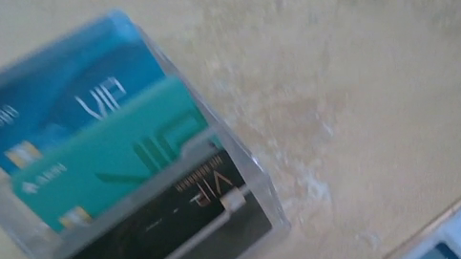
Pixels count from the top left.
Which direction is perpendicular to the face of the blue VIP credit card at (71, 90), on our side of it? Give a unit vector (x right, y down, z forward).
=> [0.32, -0.05, -0.95]
